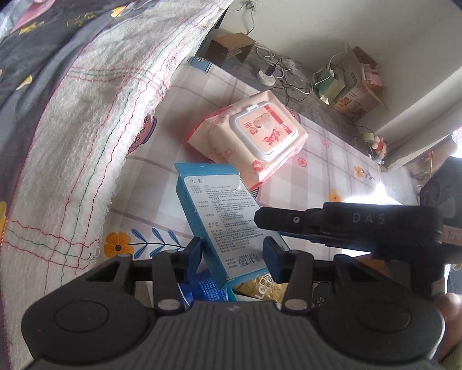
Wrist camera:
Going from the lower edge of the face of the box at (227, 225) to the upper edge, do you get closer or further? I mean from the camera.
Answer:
Further
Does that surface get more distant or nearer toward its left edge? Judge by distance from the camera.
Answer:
Nearer
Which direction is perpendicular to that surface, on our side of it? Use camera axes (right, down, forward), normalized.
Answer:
[0.29, -0.71, -0.64]
